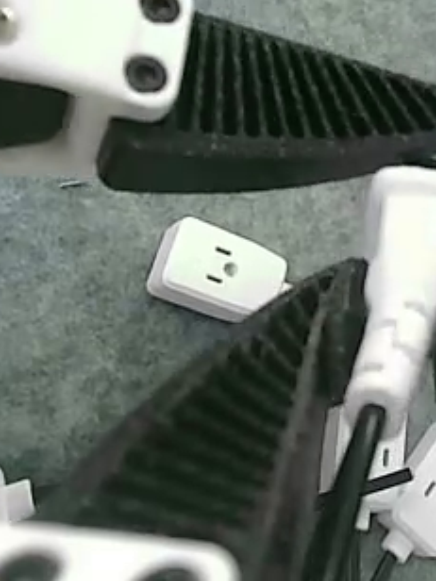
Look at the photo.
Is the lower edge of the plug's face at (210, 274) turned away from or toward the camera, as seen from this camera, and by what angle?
toward by 16°
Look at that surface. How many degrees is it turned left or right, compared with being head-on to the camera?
right by 24°
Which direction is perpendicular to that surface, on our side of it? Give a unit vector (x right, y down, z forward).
(0.40, -0.24, -0.89)
